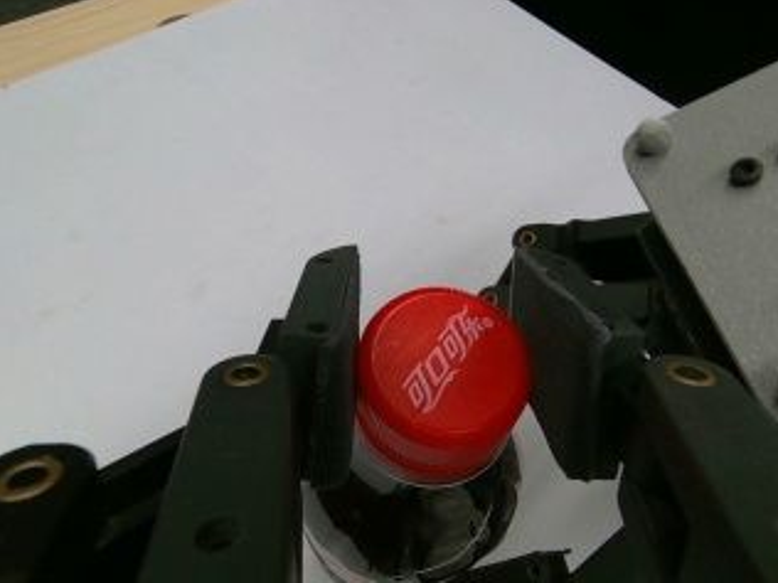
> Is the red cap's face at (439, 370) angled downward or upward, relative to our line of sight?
up
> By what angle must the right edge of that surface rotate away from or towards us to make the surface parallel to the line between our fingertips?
turn it 6° towards us
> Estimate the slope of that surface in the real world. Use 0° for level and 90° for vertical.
2°
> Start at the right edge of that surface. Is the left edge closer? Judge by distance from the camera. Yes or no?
yes
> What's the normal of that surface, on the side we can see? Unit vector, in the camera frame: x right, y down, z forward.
(0.08, -0.49, -0.87)
